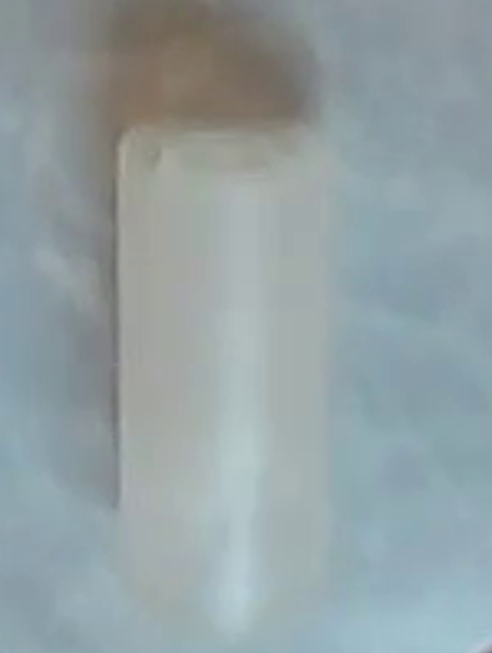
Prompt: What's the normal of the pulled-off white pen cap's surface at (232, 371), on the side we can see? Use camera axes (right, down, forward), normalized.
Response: (0.00, 0.39, -0.92)

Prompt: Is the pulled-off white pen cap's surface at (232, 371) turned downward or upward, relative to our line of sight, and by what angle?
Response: downward by 24°

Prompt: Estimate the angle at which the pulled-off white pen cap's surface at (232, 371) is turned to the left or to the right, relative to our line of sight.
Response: to the left by 1°

